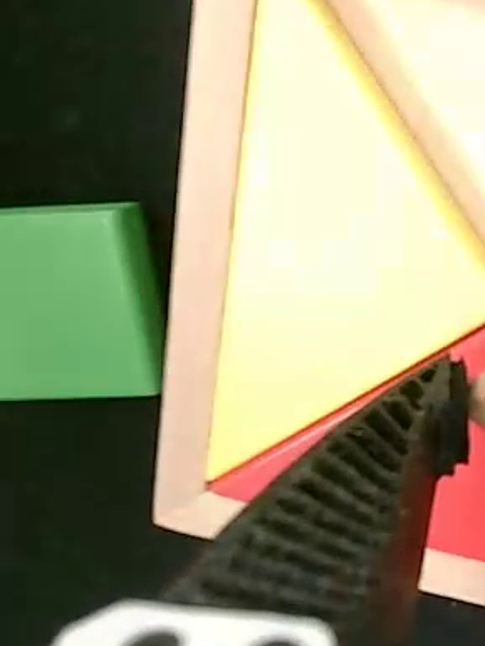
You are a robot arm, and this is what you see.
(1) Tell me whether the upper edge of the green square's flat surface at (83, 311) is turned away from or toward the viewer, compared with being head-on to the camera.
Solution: toward
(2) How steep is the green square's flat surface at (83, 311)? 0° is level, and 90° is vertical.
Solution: 2°
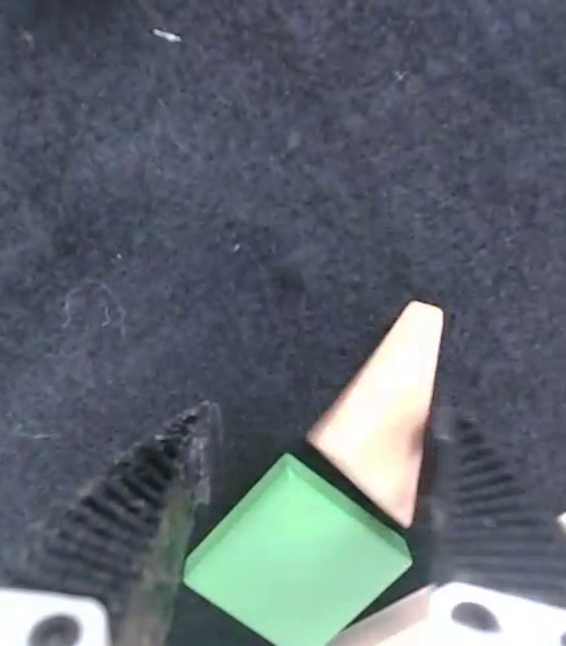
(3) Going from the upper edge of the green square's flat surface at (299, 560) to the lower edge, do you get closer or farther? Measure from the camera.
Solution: farther
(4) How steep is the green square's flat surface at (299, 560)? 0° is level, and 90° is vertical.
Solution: 9°
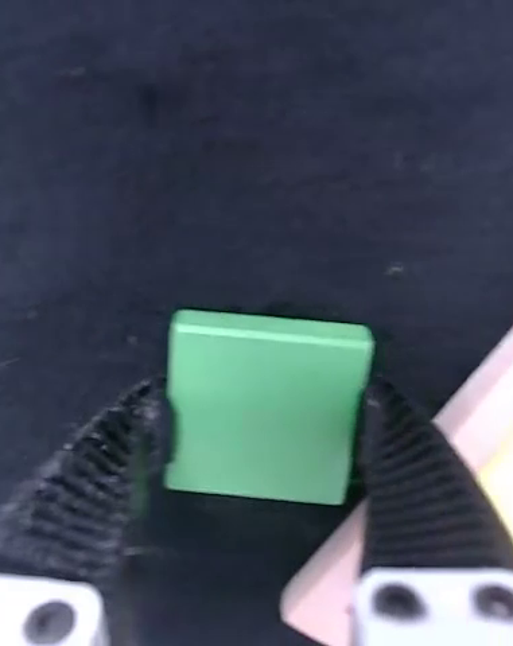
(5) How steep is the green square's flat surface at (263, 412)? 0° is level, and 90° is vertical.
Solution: 6°
